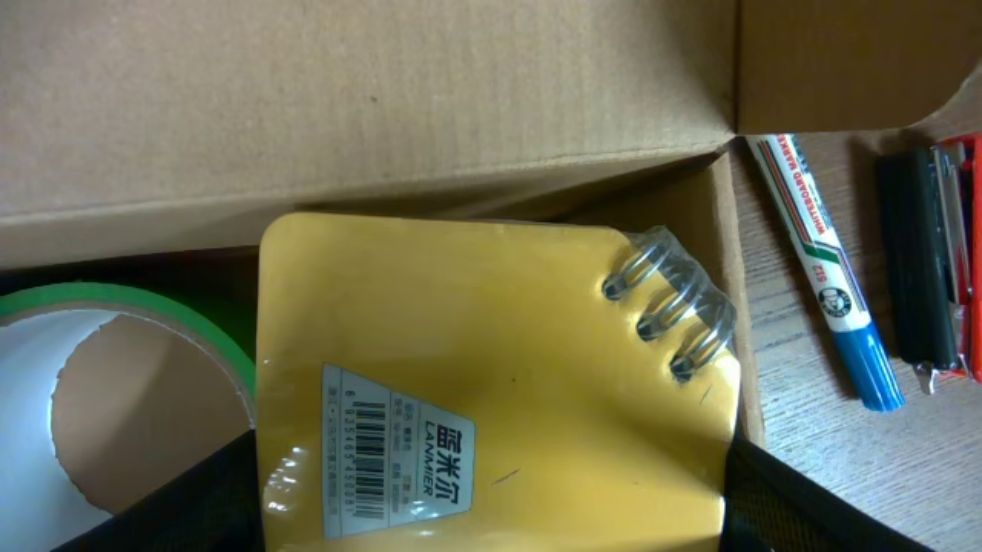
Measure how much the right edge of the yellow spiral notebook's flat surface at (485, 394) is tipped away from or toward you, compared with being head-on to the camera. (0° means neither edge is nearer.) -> 0°.
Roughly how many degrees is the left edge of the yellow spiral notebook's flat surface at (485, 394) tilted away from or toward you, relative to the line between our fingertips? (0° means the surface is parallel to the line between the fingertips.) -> Toward by 1°.
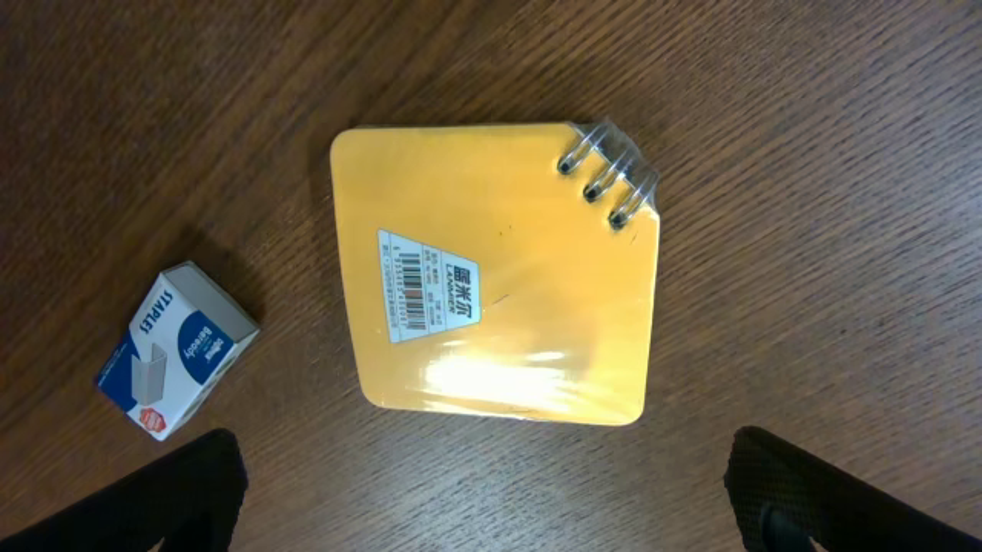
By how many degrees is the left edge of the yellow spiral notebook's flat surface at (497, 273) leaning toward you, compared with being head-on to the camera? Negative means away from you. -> -10
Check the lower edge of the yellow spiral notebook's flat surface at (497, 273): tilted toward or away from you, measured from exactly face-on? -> Away.
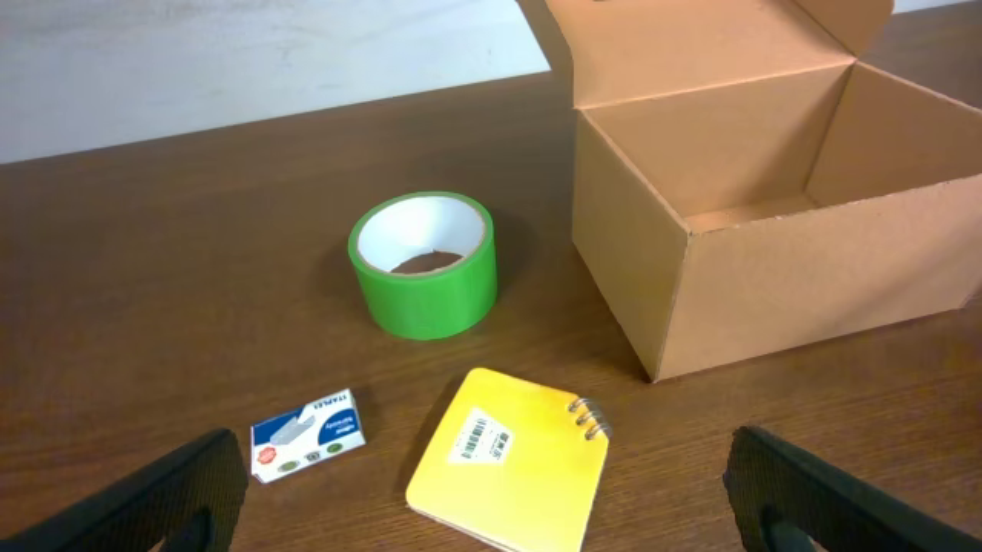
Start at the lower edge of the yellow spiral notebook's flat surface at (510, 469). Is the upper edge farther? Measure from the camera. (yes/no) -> Yes.
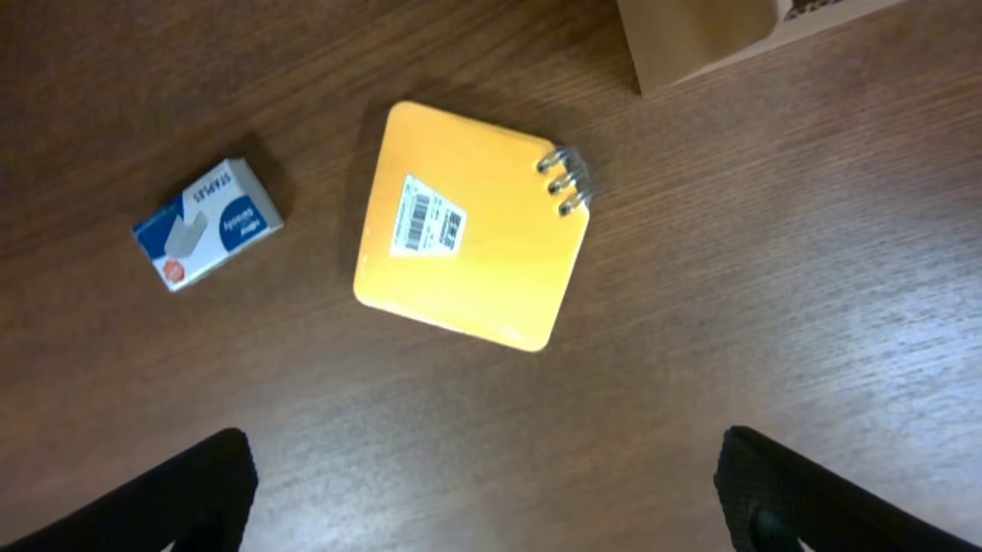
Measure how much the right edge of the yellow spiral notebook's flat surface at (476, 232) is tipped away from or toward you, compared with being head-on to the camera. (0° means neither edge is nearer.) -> Toward by 7°.
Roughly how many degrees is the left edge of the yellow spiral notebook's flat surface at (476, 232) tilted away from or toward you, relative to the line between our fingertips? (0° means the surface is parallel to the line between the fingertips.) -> Away by 5°.
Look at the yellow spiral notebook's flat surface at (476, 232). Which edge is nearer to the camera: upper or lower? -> Upper.
